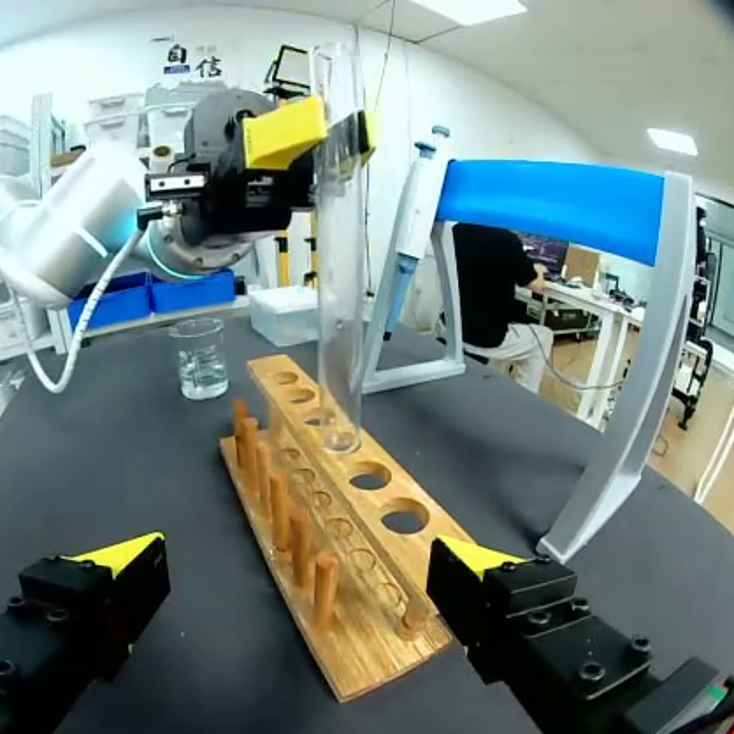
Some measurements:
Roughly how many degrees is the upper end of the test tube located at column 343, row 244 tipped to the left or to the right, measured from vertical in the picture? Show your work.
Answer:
Ends: upper column 339, row 44; lower column 337, row 451
Result: 0 degrees
